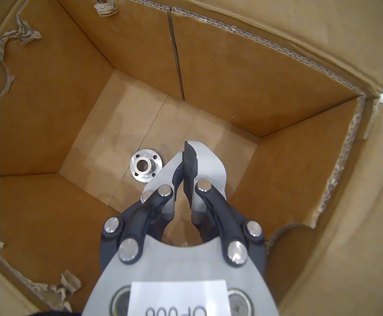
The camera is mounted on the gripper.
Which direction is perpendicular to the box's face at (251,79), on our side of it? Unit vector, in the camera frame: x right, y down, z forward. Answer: x=-0.47, y=0.88, z=-0.04
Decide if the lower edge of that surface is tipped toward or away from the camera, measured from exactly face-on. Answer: away from the camera
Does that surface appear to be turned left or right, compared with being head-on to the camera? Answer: left
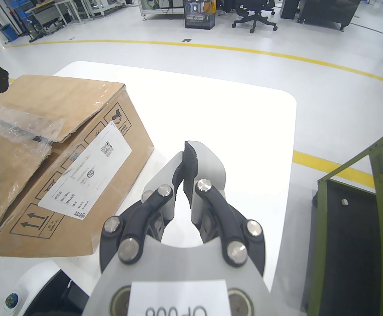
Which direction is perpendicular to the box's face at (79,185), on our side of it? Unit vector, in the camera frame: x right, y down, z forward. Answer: x=0.94, y=0.25, z=-0.25
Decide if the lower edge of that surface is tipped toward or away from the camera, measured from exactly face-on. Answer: away from the camera
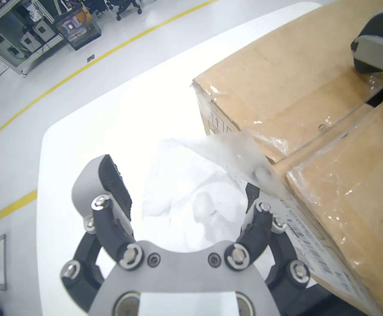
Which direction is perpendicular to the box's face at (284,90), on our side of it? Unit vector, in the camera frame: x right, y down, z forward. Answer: x=-0.22, y=-0.36, z=-0.91
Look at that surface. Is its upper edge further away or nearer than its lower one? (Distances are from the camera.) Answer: further away
